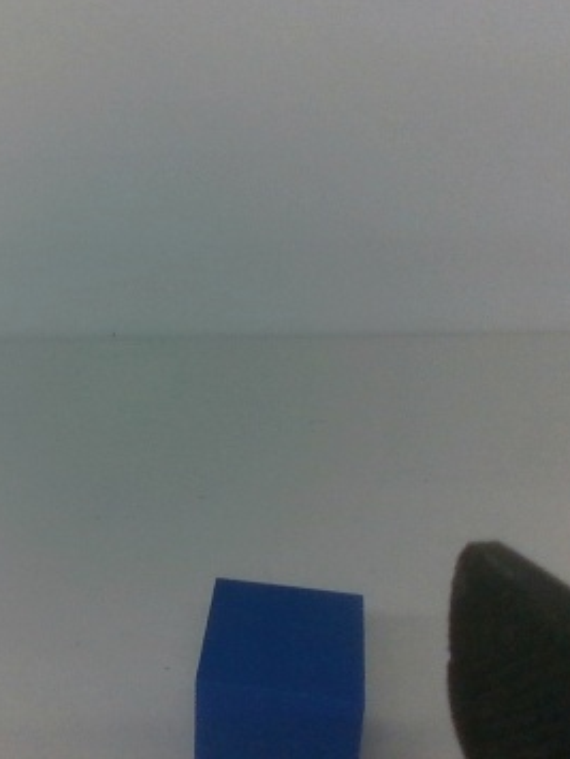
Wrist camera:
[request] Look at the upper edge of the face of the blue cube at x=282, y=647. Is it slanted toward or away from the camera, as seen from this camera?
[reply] Away.
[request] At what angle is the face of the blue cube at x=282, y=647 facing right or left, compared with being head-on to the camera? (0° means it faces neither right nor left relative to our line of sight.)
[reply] 7° right.
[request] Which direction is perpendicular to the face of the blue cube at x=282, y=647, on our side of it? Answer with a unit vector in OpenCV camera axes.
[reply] (0.06, -0.89, -0.45)
